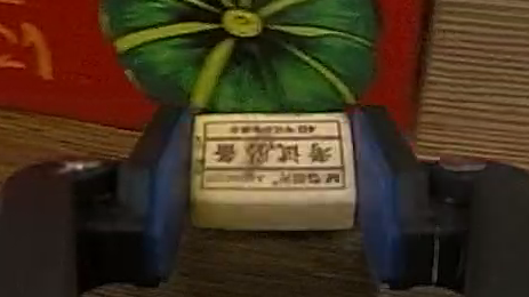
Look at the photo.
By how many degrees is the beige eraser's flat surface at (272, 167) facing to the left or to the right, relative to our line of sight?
Left by 1 degree

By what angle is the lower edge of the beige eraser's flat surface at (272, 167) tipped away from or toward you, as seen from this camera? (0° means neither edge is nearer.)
Toward by 38 degrees

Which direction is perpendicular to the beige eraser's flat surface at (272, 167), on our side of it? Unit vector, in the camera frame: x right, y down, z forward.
(-0.02, -0.64, -0.77)

